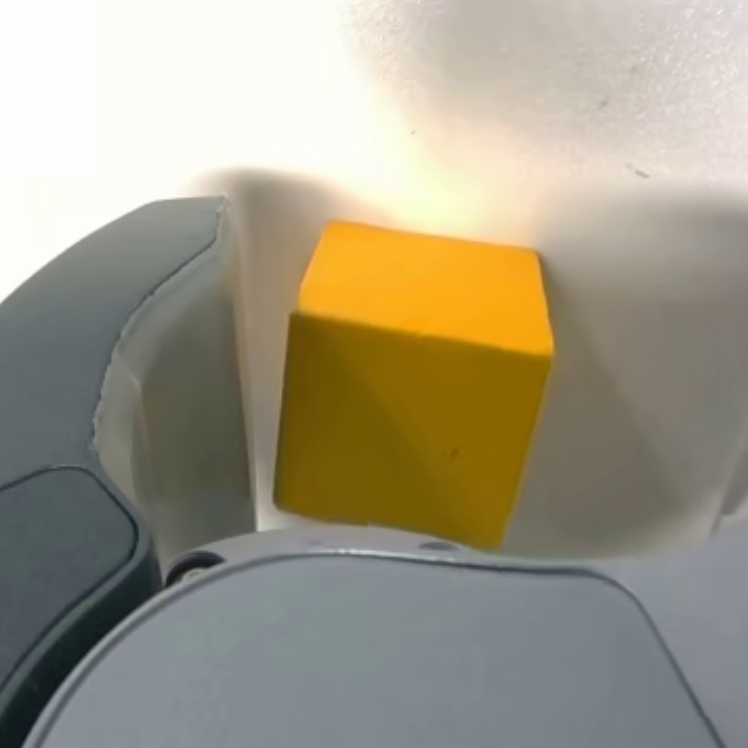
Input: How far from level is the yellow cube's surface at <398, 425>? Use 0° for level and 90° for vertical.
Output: 5 deg
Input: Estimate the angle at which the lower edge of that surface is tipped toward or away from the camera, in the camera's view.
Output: 30 deg away
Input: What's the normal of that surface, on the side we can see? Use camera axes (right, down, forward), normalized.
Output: (-0.06, 0.45, -0.89)
